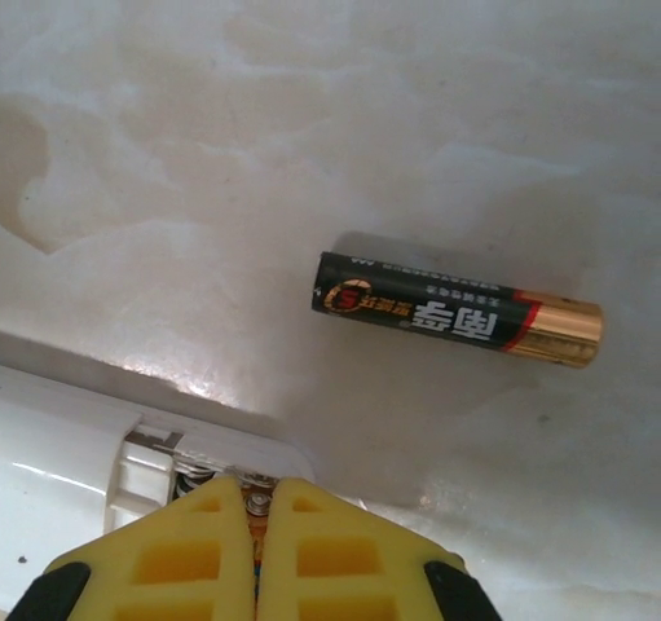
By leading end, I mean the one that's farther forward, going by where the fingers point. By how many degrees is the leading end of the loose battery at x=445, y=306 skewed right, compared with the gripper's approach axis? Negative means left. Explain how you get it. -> Ends: left x=315, y=278; right x=601, y=340
Axis, right to left (right, down, forward): (-0.97, -0.22, 0.04)
Fingers: (-0.15, -0.43, 0.89)
Result: -74
